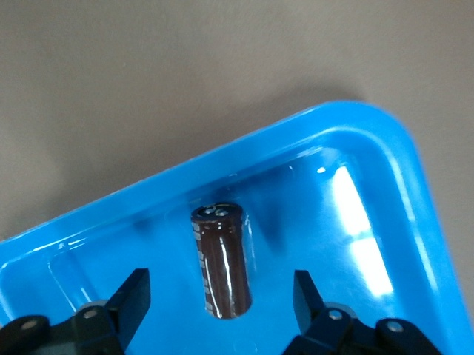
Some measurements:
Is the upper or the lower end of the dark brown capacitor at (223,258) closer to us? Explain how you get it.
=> Ends: upper (216,203); lower (230,319)
Axis, lower to upper (right, down, forward): [-0.10, -0.97, -0.24]
Result: upper
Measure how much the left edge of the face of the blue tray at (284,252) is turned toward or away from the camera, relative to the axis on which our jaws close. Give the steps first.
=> Normal (right, down, forward): [-0.11, 0.25, -0.96]
Line between the fingertips: [1.00, -0.02, -0.01]
Result: 6 degrees away
